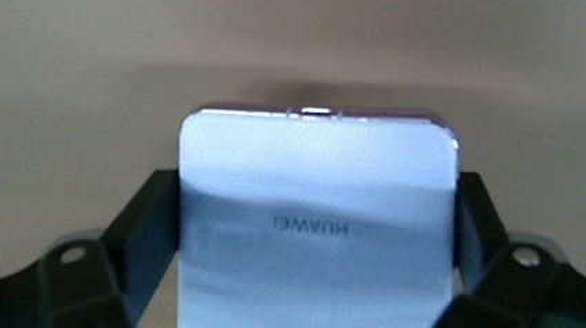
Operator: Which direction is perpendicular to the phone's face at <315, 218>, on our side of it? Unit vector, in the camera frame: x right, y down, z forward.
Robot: [-0.17, 0.31, -0.94]
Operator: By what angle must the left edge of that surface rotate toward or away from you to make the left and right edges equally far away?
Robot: turn it toward me by 8°
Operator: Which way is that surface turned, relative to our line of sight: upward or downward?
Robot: down
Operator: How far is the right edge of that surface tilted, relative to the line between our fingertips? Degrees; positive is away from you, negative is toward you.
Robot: -4
